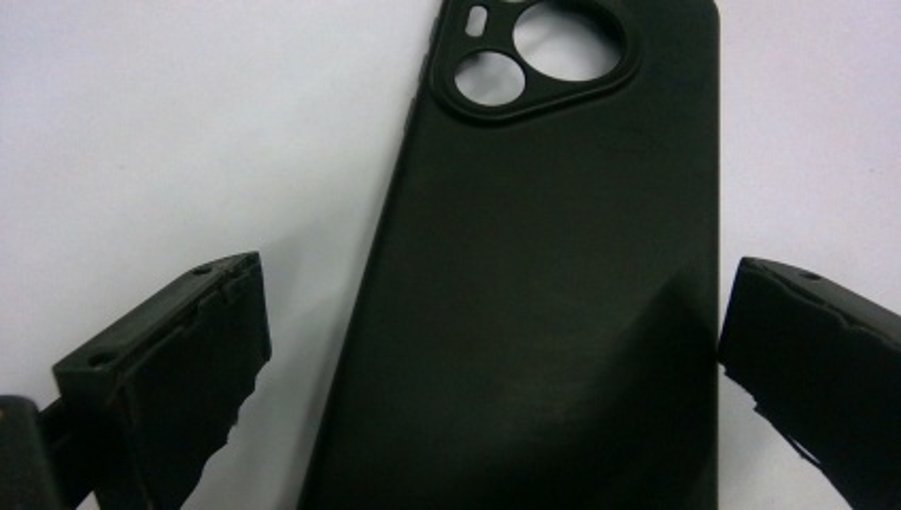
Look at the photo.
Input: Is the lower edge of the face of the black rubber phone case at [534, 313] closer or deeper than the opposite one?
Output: closer
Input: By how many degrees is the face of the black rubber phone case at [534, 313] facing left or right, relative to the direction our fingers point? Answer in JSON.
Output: {"direction": "right", "degrees": 2}
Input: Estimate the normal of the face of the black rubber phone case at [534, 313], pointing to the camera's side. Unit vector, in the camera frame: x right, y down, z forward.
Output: x=0.03, y=-0.33, z=-0.94
